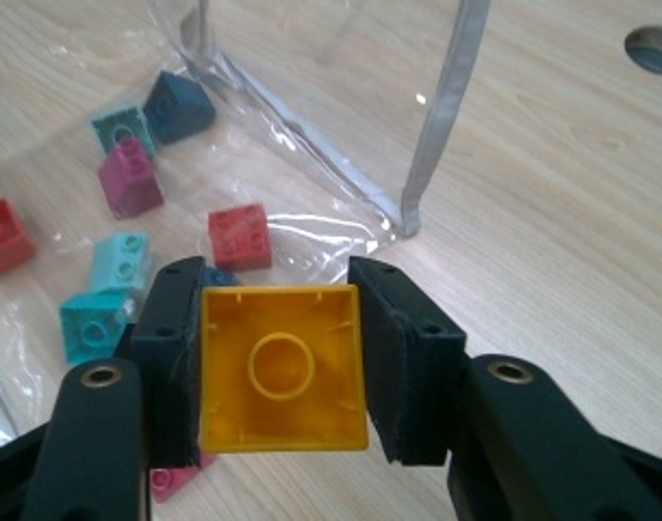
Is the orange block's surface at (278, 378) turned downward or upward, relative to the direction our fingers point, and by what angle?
27° up.
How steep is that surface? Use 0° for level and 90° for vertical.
15°.
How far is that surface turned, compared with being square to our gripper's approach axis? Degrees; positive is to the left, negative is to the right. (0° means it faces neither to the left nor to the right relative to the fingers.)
3
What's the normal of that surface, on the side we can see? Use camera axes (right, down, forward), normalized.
x=0.16, y=-0.18, z=-0.97
